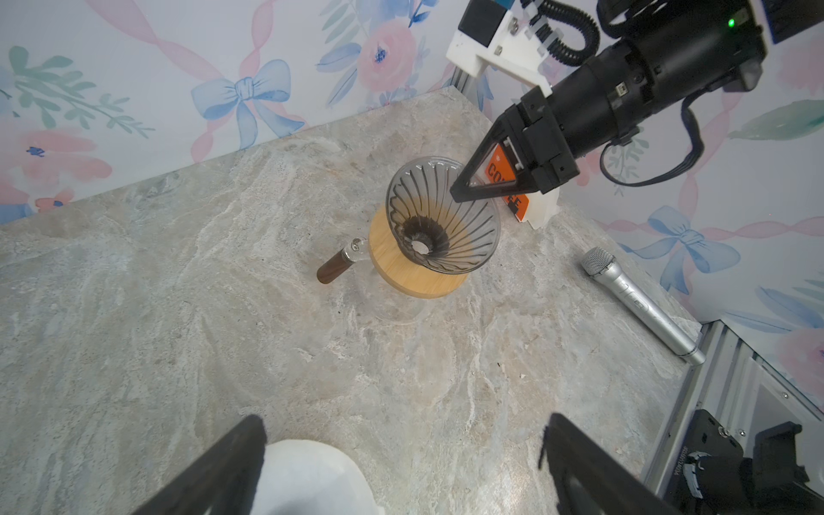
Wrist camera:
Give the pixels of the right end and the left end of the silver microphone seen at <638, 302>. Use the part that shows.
<700, 363> and <587, 252>
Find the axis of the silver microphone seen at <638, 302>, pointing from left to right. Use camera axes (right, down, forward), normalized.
(0.70, 0.71, -0.12)
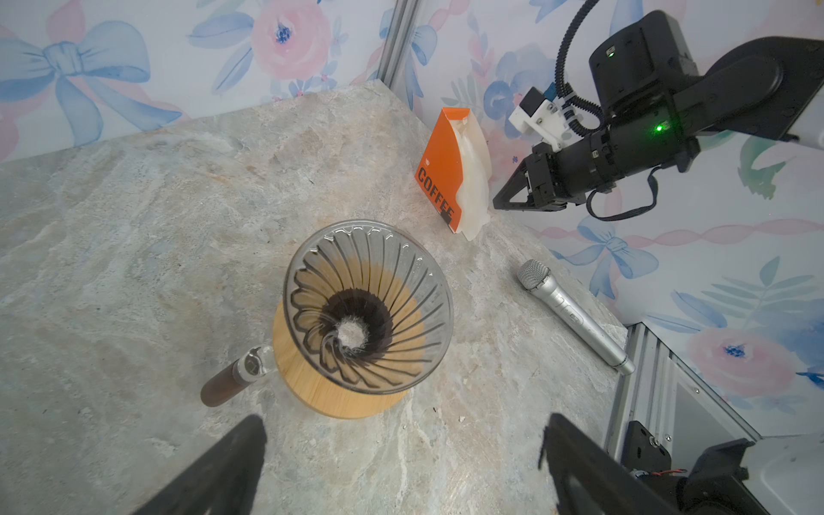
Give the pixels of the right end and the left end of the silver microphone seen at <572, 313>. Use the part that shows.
<632, 372> and <522, 265>
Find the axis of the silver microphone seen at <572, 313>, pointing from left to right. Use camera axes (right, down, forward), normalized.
(0.74, 0.67, 0.02)
